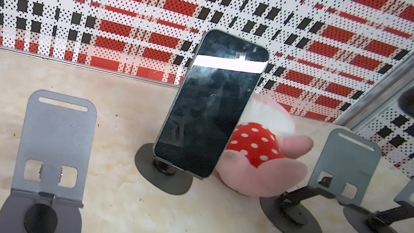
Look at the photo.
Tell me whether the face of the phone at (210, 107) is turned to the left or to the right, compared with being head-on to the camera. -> Right
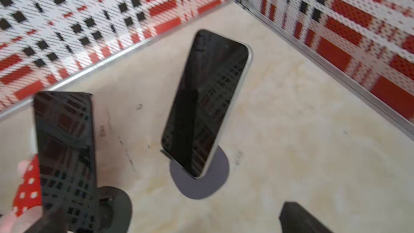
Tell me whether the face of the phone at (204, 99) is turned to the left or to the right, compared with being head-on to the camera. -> Left
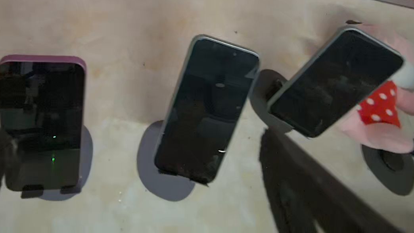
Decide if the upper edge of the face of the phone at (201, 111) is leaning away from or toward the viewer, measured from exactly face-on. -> Toward
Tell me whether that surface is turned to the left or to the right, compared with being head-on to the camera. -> Right
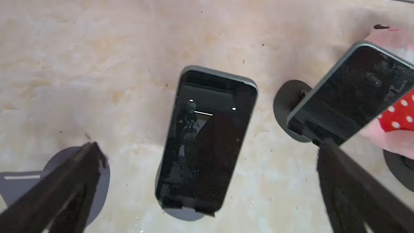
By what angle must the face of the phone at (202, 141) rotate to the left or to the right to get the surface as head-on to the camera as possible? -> Turn it 3 degrees right
